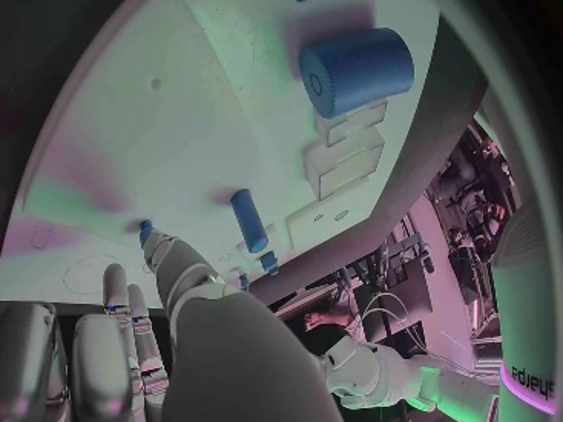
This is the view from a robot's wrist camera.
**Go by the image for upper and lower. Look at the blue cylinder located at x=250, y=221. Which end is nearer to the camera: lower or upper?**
The lower end.

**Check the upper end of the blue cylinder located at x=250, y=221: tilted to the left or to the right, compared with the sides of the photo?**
To the left.

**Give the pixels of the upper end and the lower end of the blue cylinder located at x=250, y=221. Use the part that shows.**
x=238, y=192 and x=261, y=251

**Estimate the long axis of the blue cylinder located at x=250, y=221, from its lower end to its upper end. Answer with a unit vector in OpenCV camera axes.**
(-0.42, -0.77, 0.48)

